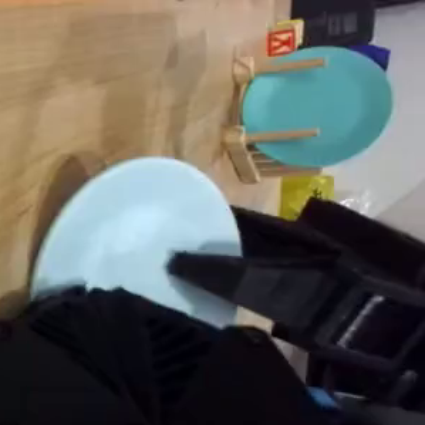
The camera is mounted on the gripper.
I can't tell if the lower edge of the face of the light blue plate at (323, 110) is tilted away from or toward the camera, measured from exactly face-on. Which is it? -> Toward.
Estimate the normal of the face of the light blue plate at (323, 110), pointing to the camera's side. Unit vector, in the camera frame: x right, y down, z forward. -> [-0.10, -0.25, -0.96]
